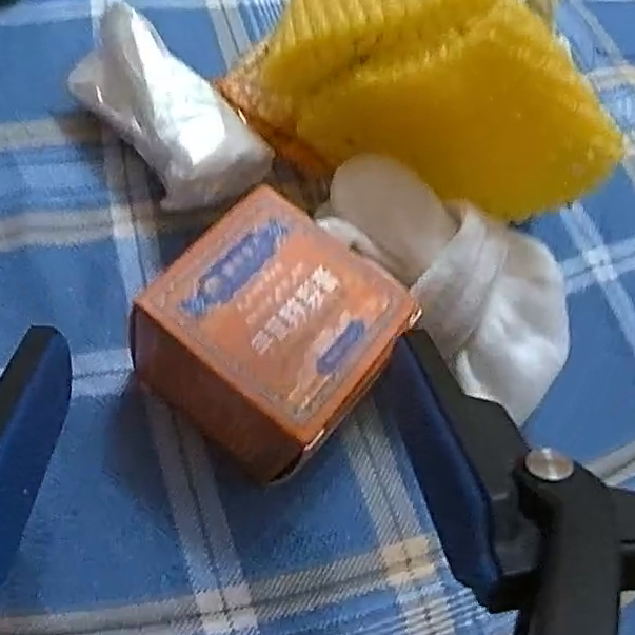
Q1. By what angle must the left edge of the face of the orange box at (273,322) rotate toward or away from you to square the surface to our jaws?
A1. Turn it 6 deg away from me.

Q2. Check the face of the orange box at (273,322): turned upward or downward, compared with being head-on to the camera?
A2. Upward.

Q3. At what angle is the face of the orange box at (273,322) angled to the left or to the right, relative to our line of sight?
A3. 10 deg to the right.

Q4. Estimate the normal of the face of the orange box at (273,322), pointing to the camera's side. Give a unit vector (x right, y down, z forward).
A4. (0.22, -0.40, -0.89)

